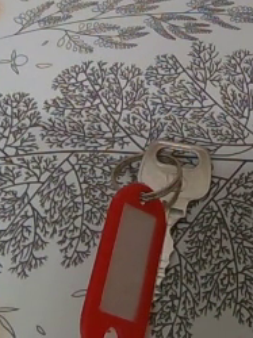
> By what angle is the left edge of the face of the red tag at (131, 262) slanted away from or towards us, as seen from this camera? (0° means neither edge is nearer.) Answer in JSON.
{"direction": "towards", "degrees": 29}
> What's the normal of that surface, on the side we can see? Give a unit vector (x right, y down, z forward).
[0.48, -0.22, -0.85]
